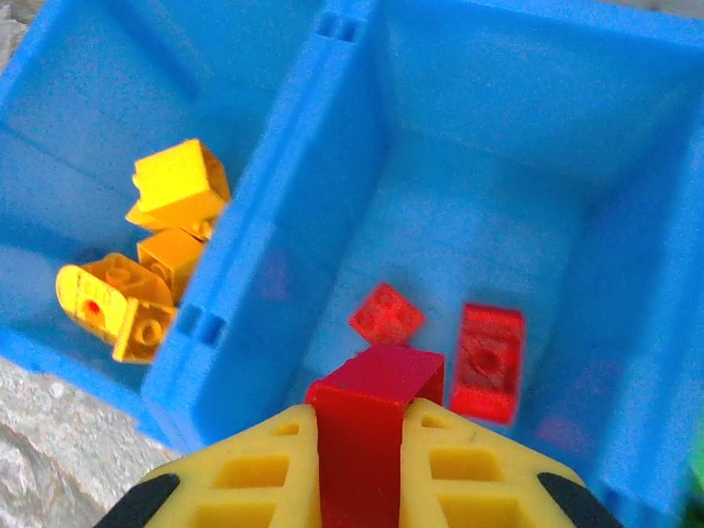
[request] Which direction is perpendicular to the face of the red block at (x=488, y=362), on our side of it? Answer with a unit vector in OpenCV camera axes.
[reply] [-0.25, -0.31, -0.92]
